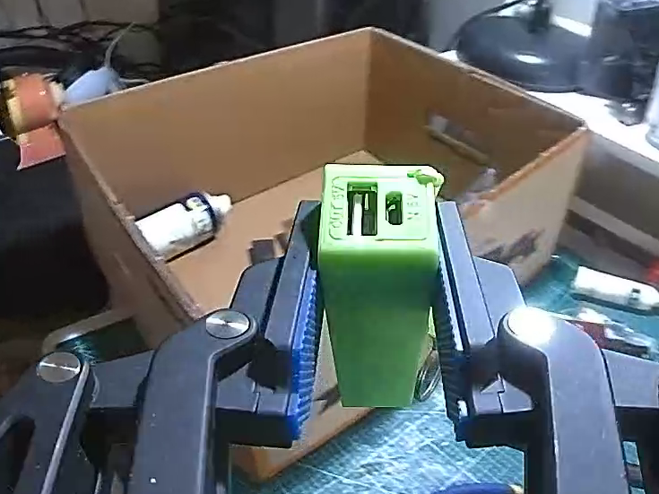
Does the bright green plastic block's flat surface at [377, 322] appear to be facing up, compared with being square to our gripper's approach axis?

No.

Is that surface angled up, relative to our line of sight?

No.

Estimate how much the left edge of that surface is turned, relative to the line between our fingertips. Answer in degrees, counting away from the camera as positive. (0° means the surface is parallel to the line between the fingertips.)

-1

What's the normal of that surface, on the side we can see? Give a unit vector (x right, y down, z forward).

[-0.04, 0.78, -0.62]

